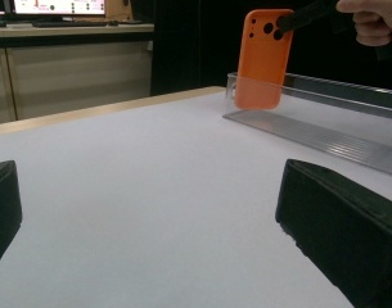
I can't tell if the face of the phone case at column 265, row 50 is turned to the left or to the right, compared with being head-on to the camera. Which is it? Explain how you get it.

Normal (right, down, forward): (0.17, 0.40, -0.90)
Result: right

